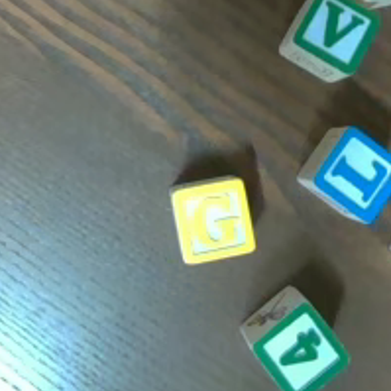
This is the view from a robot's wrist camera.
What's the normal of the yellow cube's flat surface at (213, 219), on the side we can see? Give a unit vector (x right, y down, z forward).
x=0.04, y=0.08, z=-1.00
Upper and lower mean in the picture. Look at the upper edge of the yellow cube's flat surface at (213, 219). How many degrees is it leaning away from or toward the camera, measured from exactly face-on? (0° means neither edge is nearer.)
7 deg toward the camera
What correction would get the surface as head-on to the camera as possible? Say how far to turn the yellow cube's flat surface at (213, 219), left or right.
turn it 4 deg left
